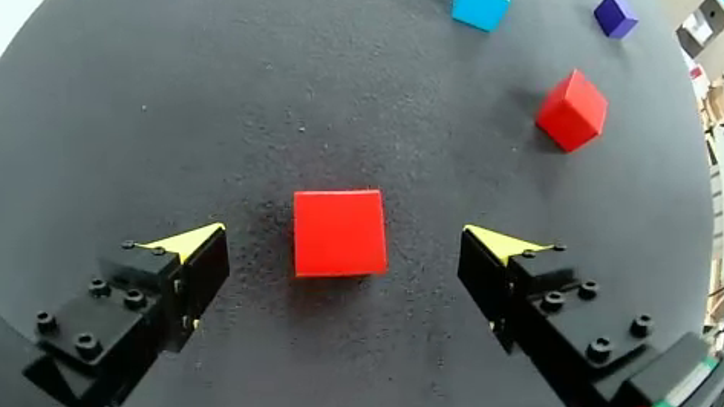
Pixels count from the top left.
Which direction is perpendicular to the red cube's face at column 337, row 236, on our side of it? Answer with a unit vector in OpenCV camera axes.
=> x=0.14, y=-0.19, z=-0.97
